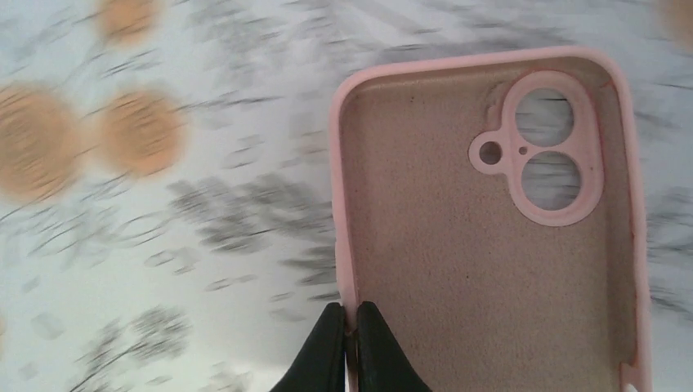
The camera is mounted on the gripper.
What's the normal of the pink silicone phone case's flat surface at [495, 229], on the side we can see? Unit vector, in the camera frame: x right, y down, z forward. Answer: x=-0.08, y=0.00, z=-1.00
